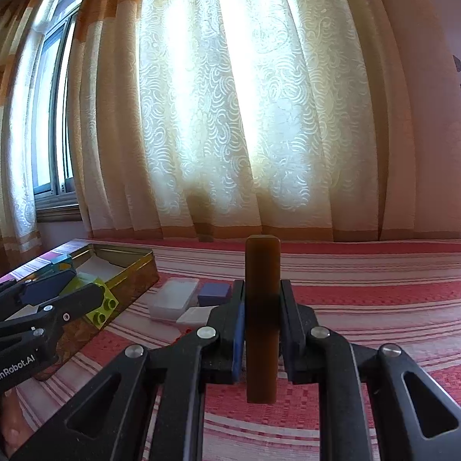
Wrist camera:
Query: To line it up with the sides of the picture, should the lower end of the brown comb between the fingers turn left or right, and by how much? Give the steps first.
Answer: Ends: lower (x=261, y=404); upper (x=263, y=235)
Result: Turn it 1 degree right
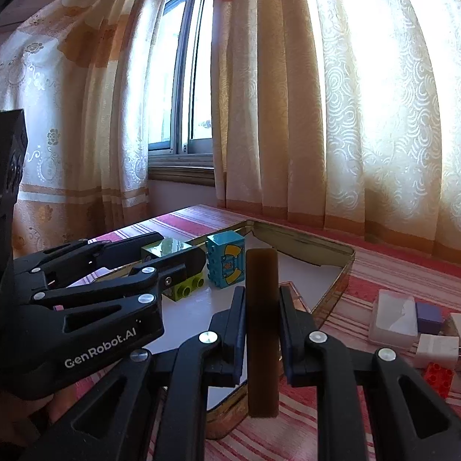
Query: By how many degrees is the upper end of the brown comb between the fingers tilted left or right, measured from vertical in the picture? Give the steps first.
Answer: Ends: upper (x=259, y=248); lower (x=266, y=417)
Result: 2 degrees left
